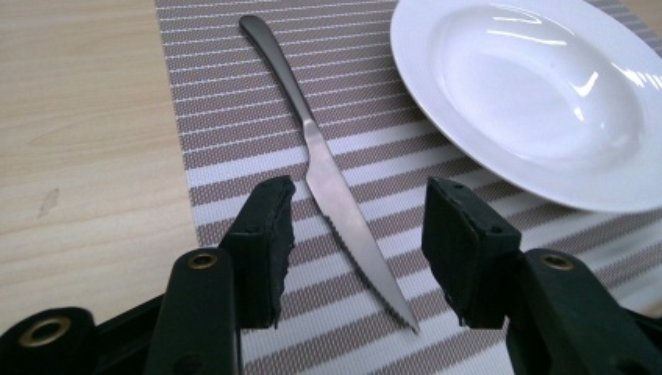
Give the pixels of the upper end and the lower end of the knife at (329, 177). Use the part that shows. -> (254, 11) and (403, 339)
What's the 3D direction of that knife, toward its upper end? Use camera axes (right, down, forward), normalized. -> [-0.38, -0.85, 0.37]
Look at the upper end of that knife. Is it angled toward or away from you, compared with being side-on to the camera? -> Away from me.
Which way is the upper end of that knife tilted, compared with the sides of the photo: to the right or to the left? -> To the left.
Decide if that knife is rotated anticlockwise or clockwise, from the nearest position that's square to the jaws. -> Anticlockwise.
